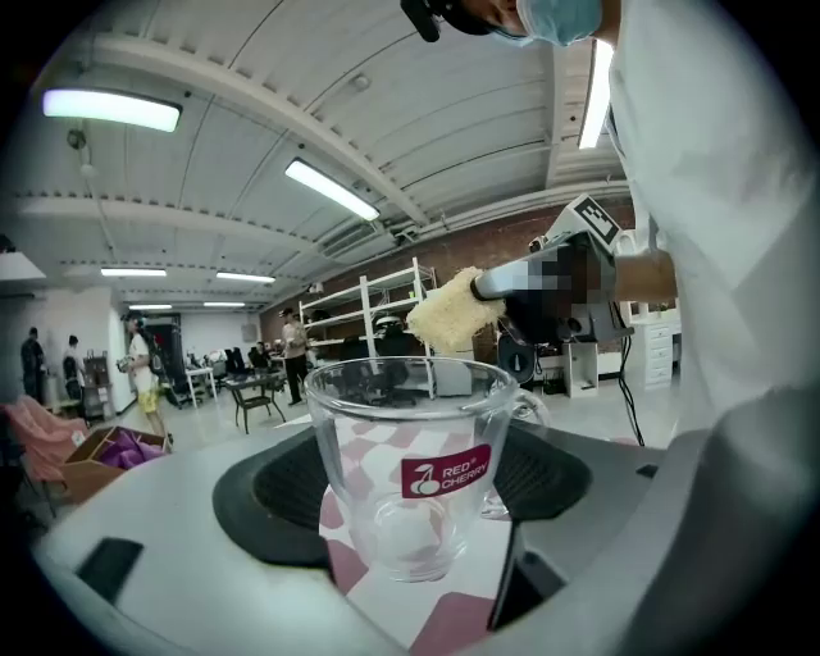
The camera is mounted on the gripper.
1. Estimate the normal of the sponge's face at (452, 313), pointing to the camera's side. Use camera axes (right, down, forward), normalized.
[0.21, -0.23, -0.95]
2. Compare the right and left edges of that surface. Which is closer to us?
the left edge
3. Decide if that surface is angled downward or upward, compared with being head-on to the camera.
upward
